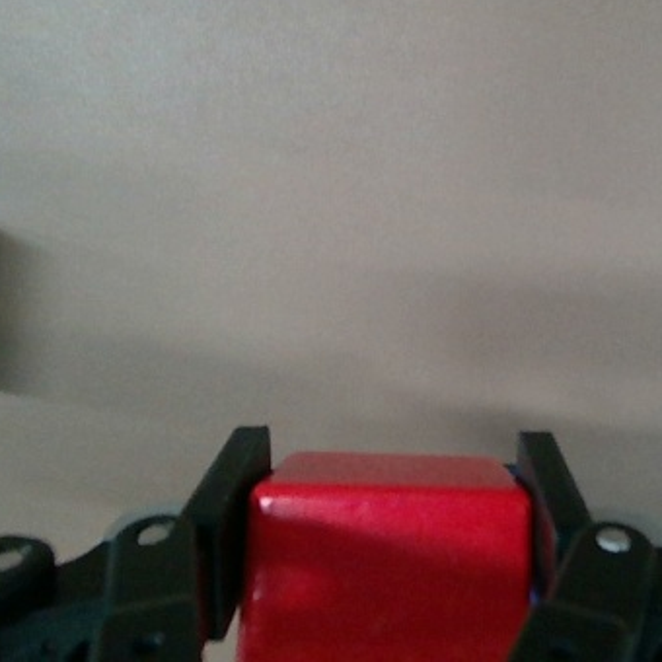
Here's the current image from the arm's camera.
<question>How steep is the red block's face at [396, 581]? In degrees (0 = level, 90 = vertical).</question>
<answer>7 degrees</answer>
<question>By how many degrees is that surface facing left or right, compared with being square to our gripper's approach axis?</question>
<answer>1 degree right</answer>
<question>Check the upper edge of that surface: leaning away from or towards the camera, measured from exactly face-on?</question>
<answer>Towards the camera</answer>
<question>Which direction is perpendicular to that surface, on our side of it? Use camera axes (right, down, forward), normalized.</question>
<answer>[-0.13, 0.10, -0.99]</answer>
